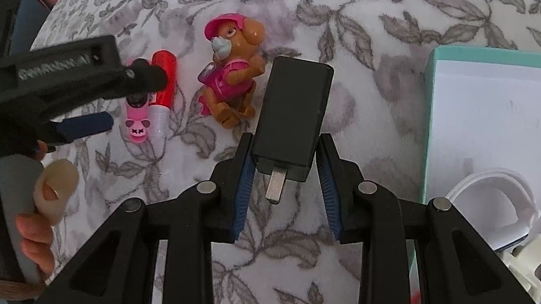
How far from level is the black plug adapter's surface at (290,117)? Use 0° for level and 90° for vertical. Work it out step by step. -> Normal (right, down, forward): x=-0.16, y=-0.21, z=-0.96
Up: x=-0.33, y=-0.17, z=-0.93
Result: 10°.
